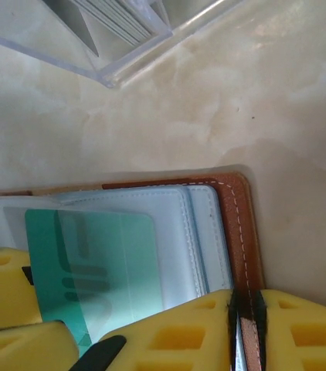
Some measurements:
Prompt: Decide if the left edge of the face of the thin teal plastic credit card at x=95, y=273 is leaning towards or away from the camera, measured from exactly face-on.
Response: Away

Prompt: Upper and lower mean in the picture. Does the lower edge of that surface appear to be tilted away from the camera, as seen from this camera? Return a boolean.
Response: True

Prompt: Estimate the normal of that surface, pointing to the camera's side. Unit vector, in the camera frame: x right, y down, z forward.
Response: x=-0.50, y=0.18, z=-0.85

